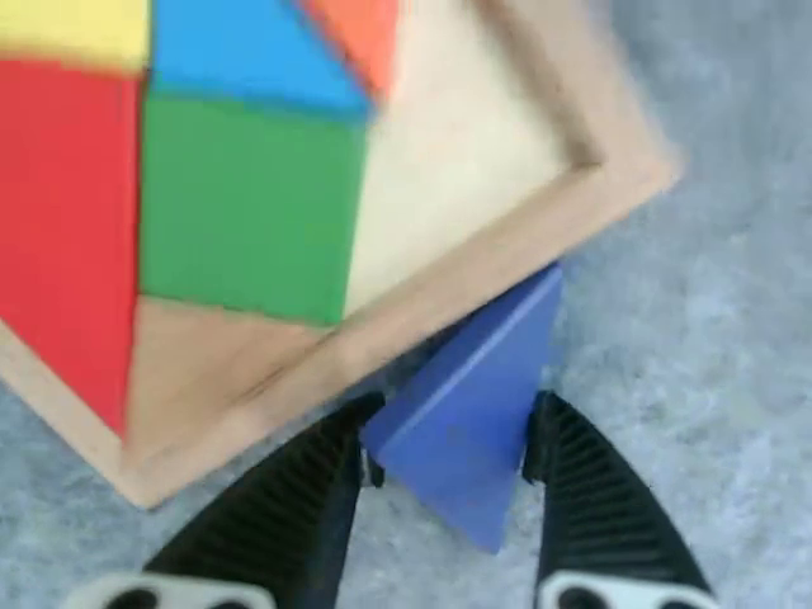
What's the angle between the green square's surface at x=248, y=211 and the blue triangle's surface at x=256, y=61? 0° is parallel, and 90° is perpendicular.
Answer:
2 degrees.
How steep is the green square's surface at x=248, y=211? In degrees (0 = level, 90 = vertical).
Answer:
1 degree.
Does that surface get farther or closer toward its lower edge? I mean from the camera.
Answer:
Farther.
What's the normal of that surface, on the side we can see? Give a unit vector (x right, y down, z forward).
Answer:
(-0.03, 0.37, -0.93)
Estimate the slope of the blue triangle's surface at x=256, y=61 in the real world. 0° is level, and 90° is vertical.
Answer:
1 degree.
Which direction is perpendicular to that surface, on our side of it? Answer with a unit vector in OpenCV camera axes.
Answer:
(0.00, 0.40, -0.92)
